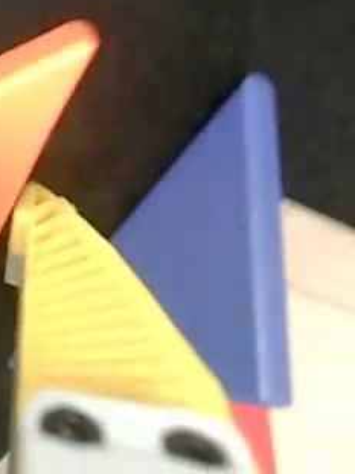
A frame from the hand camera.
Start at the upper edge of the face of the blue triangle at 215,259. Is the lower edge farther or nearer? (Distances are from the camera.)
nearer
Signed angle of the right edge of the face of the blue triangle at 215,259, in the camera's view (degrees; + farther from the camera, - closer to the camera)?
-45
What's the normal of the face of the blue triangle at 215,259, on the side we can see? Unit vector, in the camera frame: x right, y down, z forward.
(-0.73, -0.12, -0.67)
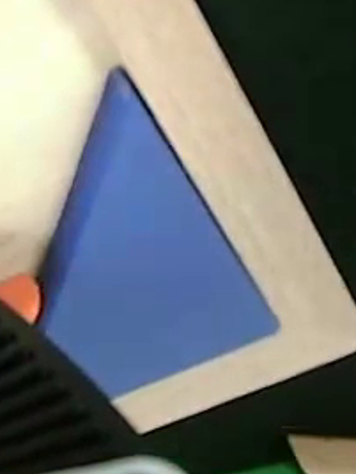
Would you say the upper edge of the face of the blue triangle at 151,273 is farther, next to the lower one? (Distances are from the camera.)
no
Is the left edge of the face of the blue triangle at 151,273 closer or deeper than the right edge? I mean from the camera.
closer
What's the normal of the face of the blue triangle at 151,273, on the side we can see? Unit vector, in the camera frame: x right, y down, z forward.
(0.21, 0.59, -0.78)
